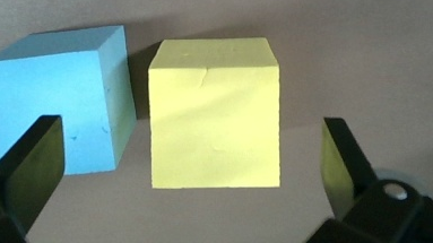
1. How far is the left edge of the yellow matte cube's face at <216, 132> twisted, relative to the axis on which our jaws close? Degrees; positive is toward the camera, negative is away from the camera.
1
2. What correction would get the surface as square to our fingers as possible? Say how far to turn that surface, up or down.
0°
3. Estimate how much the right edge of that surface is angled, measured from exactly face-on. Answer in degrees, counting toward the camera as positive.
0
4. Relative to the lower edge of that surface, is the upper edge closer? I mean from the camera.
Yes
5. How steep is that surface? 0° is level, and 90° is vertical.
0°
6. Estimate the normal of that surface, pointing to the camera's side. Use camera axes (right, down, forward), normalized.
[0.00, 0.40, -0.92]
